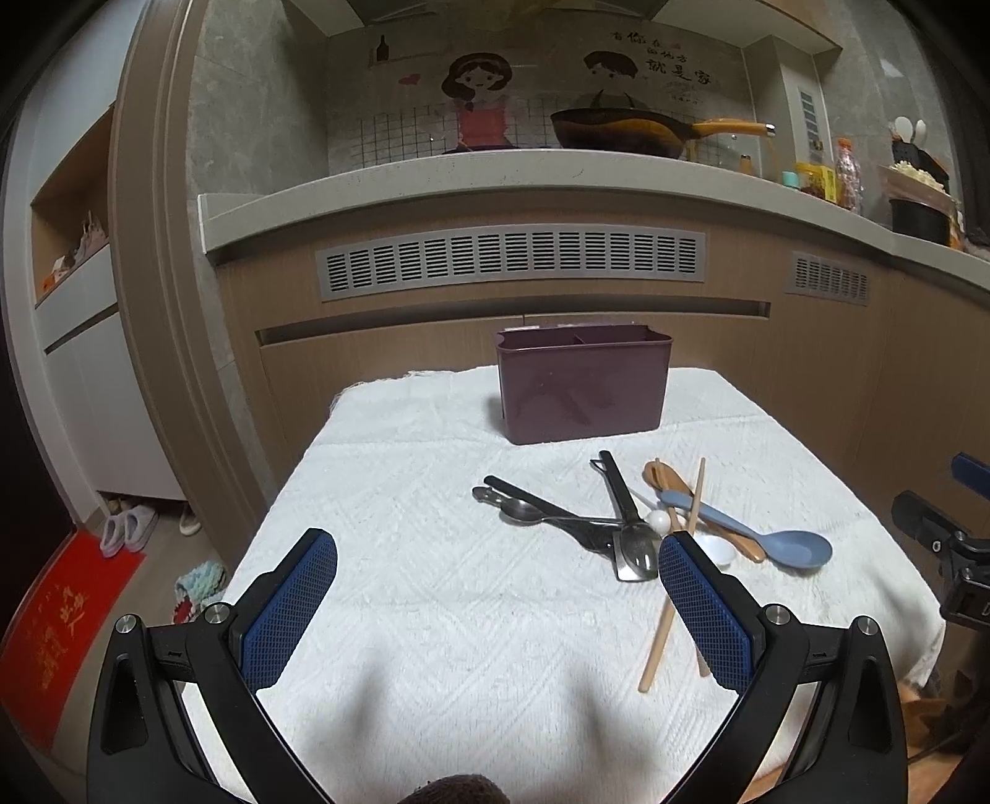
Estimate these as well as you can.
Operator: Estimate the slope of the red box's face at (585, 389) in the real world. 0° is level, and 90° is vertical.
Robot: 90°
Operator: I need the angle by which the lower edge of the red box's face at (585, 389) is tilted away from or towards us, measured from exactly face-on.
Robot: away by 25°
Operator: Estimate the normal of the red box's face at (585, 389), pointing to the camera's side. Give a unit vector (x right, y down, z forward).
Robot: x=0.07, y=0.43, z=-0.90
